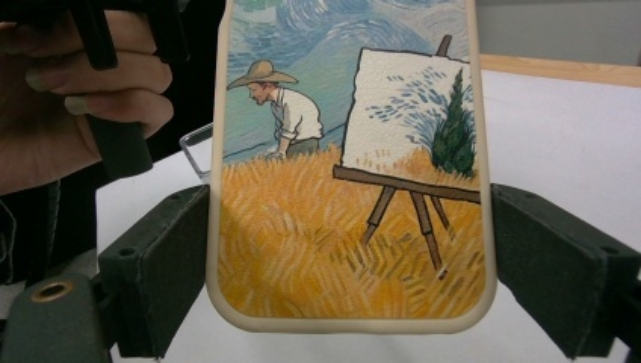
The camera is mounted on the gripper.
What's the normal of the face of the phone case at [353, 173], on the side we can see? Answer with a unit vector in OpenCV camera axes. [0.01, -0.11, -0.99]
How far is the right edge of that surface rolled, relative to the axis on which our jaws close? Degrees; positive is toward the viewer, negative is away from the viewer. 0
